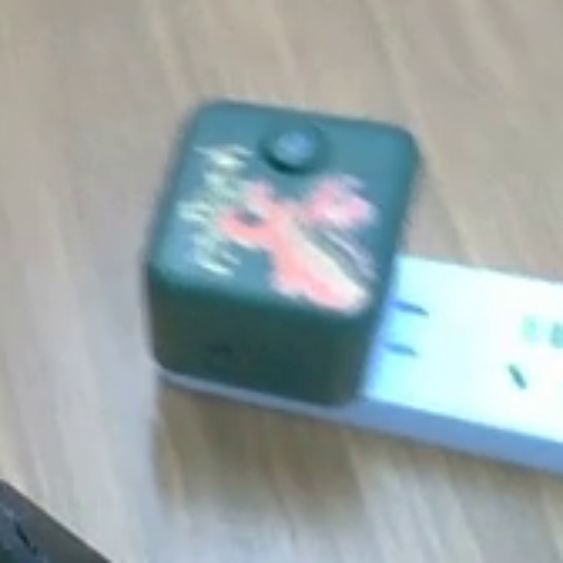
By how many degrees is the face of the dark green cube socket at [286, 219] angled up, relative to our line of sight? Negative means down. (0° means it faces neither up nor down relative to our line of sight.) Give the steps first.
Normal (right, down, forward): [0.03, -0.43, -0.90]
Result: 28

